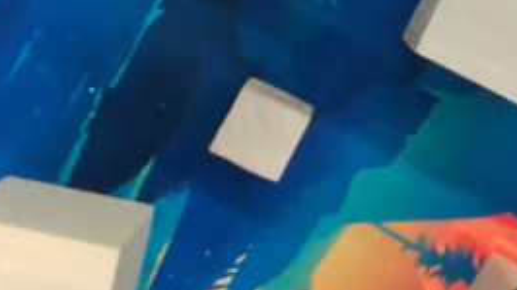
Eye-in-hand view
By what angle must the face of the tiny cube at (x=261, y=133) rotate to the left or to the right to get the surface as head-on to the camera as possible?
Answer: turn it 5 deg right
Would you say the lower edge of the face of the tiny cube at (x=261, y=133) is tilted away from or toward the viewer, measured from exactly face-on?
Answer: away
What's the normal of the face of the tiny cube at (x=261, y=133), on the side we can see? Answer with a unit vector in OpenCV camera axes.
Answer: [-0.08, 0.18, -0.98]
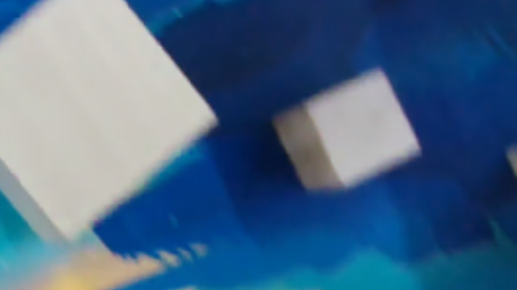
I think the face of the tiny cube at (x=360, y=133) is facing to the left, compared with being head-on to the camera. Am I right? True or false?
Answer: false
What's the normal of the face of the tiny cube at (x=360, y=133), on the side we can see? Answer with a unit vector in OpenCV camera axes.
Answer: [0.34, -0.11, -0.94]
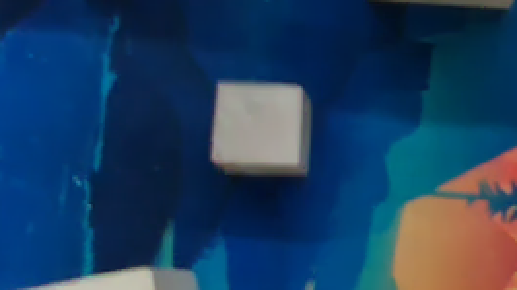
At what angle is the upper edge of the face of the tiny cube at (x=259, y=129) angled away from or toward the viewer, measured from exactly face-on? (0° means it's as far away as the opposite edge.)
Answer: 11 deg away
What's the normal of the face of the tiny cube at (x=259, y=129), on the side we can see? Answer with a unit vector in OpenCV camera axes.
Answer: [-0.17, -0.17, -0.97]
